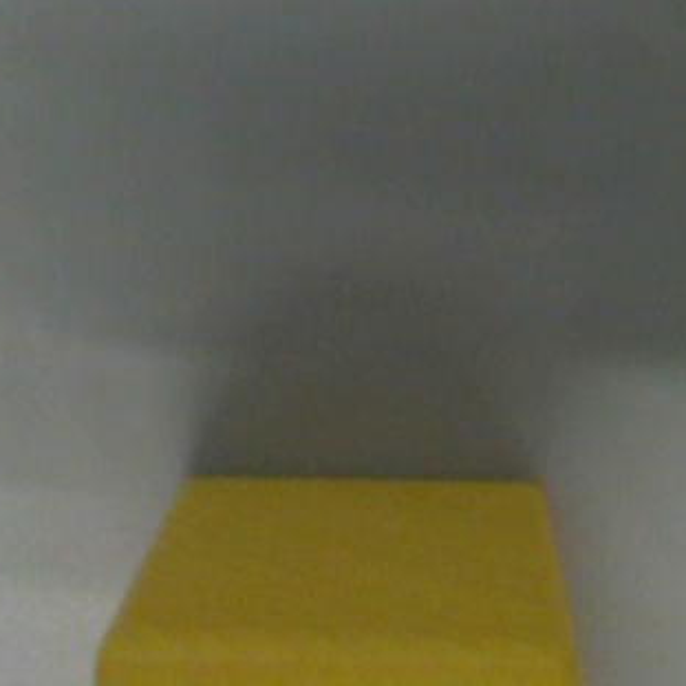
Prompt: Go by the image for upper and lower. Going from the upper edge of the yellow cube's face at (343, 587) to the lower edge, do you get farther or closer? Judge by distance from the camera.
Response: closer

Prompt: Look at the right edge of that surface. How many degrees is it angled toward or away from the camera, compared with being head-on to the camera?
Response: 3° away

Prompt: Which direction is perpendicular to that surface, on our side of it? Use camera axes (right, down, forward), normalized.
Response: [0.02, -0.97, -0.24]

